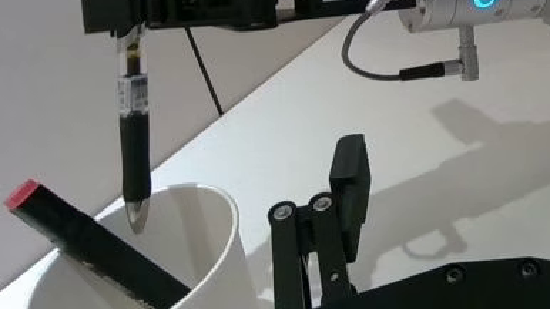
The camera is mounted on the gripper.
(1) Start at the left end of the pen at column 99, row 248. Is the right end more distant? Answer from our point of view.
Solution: Yes.
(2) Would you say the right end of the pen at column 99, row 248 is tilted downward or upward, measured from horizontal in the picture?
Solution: Downward.
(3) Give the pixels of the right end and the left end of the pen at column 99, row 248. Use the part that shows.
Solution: column 180, row 302 and column 13, row 192
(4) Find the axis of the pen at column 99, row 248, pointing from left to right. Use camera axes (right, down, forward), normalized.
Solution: x=0.73, y=0.61, z=0.32
